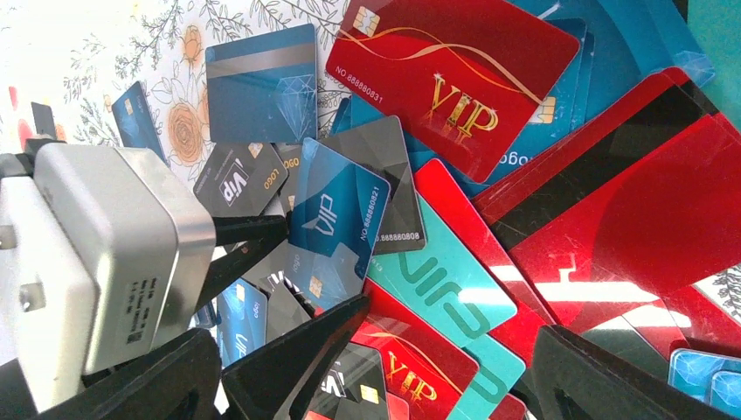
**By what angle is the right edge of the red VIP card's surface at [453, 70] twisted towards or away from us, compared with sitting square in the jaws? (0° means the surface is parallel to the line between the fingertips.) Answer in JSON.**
{"direction": "towards", "degrees": 31}

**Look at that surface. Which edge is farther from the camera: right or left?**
the left edge

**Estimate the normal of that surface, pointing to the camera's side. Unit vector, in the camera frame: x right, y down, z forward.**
(-0.55, 0.20, -0.81)

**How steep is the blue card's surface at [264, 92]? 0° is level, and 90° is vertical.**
3 degrees

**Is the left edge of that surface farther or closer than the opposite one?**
farther

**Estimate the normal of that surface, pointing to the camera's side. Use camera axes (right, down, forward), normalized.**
(-0.57, 0.16, -0.80)

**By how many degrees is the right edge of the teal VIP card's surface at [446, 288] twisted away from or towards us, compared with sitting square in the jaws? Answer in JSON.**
{"direction": "towards", "degrees": 36}

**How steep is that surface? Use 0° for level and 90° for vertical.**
4 degrees

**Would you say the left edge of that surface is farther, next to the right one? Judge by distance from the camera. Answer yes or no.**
yes

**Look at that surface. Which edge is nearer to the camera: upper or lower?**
the upper edge

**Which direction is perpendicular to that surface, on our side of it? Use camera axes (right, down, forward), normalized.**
(-0.61, 0.25, -0.75)

